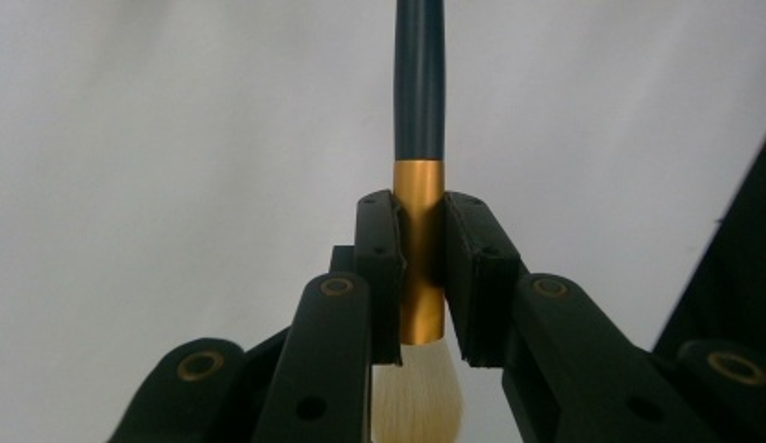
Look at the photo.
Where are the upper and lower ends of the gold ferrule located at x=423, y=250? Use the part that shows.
x=419, y=160 and x=426, y=344

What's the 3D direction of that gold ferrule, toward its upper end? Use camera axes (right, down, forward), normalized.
x=-0.05, y=-0.98, z=-0.19

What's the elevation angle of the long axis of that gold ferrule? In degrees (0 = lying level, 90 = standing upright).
6 deg

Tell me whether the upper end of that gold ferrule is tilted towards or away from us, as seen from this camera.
towards

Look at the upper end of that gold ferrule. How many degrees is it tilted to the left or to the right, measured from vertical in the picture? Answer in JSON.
{"direction": "left", "degrees": 2}

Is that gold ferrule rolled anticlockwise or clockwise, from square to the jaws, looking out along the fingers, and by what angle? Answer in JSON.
{"direction": "anticlockwise", "degrees": 3}

